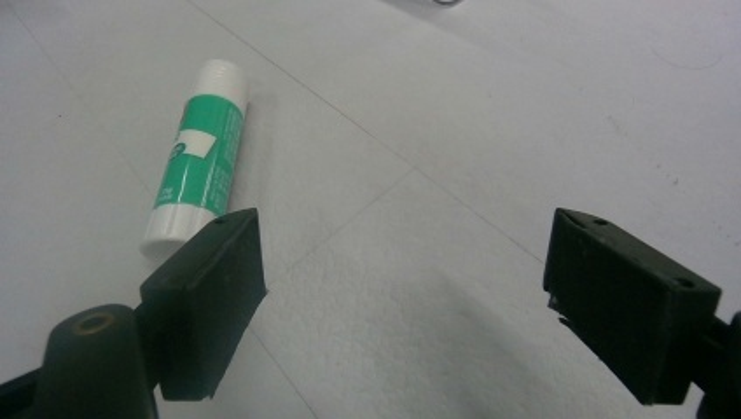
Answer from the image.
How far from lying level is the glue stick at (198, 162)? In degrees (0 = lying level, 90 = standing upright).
0°
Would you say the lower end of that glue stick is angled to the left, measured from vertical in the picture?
Yes
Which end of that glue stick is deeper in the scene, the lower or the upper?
The upper end
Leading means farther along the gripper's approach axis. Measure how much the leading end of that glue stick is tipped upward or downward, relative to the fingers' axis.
39° upward
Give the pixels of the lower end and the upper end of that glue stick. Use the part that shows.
(167, 262) and (230, 62)
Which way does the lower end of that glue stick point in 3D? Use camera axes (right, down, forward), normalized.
[0.01, 0.84, -0.55]
